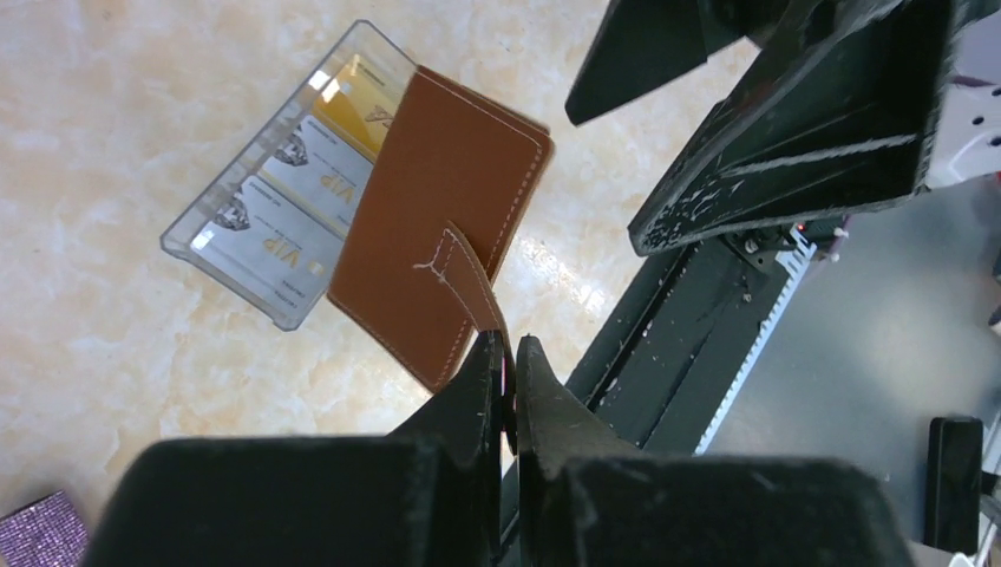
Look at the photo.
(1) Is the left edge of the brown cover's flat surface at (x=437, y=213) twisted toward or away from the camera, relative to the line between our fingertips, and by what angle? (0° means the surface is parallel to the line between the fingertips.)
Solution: 32 deg away.
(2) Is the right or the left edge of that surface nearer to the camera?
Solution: Right.
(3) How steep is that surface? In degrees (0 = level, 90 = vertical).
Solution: 52 deg.
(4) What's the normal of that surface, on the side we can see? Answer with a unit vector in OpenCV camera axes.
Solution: [-0.54, 0.05, -0.84]
